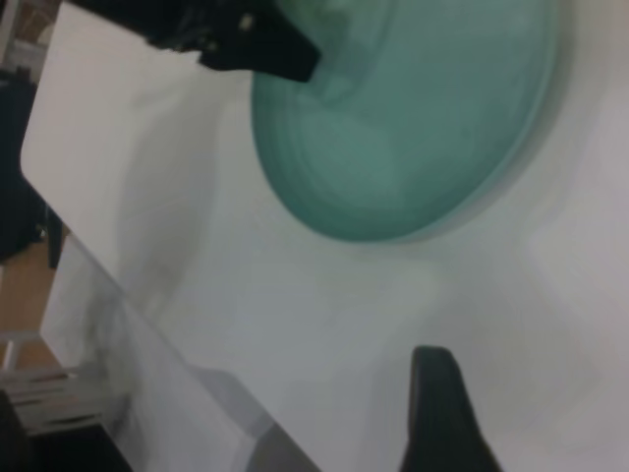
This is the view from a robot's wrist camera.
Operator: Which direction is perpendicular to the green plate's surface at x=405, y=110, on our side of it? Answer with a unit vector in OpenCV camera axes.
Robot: (-0.66, -0.08, -0.75)
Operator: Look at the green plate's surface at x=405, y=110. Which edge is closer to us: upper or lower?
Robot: the lower edge
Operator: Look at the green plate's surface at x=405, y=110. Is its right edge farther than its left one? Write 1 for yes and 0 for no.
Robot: 0
